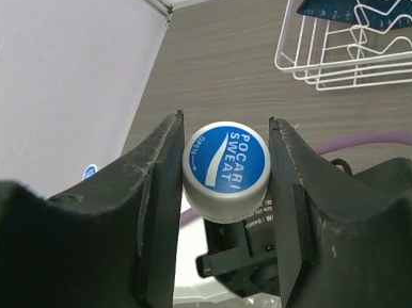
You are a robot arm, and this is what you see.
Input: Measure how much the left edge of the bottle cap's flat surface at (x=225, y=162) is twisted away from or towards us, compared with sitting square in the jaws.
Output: 7 degrees towards us
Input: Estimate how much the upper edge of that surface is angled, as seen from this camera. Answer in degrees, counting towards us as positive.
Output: -29
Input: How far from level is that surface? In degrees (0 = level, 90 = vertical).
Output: 45 degrees
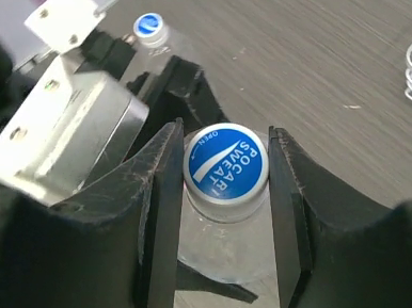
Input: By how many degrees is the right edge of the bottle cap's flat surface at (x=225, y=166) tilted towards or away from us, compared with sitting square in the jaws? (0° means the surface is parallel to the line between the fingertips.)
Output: 1 degree towards us
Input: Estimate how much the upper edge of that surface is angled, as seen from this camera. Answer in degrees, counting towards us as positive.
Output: -12
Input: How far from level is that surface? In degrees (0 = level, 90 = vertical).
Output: 10 degrees
